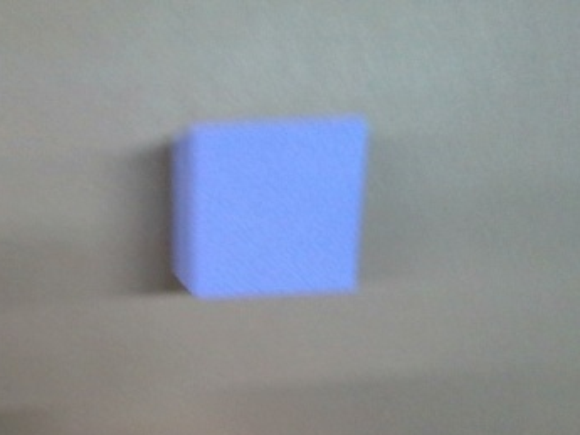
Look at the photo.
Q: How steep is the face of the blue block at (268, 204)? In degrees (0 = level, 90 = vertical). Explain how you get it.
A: Normal (right, down, forward): [0.27, 0.10, -0.96]
Up: [0.27, 0.08, -0.96]
Result: 1 deg
